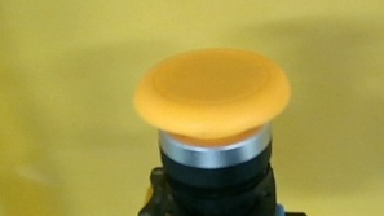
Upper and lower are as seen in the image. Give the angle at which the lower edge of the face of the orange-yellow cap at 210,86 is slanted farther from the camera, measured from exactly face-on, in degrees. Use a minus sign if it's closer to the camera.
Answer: -56
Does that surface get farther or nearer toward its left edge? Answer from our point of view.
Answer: farther
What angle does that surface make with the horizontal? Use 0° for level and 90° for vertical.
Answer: 81 degrees
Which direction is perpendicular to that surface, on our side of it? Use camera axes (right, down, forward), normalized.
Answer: [-0.13, -0.80, -0.58]
